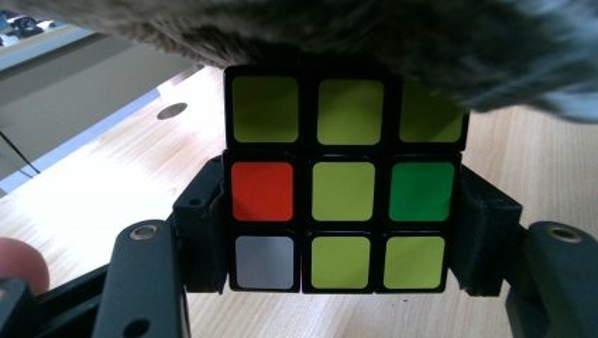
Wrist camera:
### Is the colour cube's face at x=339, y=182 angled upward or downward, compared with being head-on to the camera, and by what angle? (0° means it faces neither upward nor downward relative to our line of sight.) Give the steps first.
Normal (right, down, forward): (-0.03, 0.18, -0.98)
Result: downward by 13°

